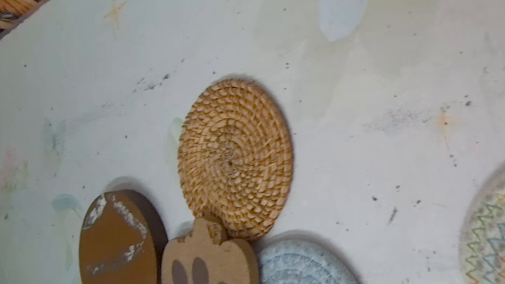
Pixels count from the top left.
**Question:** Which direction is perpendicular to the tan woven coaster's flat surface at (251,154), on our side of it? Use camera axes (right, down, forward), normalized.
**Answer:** (-0.75, 0.05, -0.66)

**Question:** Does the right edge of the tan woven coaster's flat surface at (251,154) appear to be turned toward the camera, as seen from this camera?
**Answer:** Yep

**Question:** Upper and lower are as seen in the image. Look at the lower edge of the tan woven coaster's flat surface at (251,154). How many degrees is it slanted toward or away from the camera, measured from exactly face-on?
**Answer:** Away by 6°

